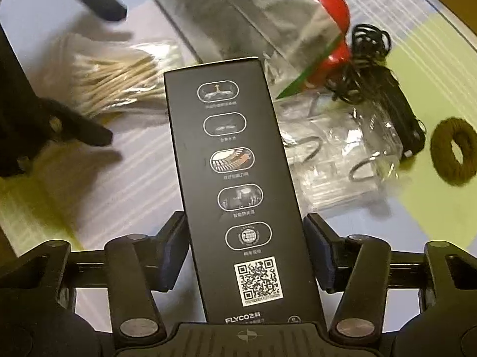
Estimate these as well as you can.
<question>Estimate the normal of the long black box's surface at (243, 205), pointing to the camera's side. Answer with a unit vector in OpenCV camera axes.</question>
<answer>[0.06, -0.23, -0.97]</answer>
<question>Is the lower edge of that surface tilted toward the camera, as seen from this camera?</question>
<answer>Yes.</answer>
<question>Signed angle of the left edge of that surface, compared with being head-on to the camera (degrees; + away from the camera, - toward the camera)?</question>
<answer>-4</answer>
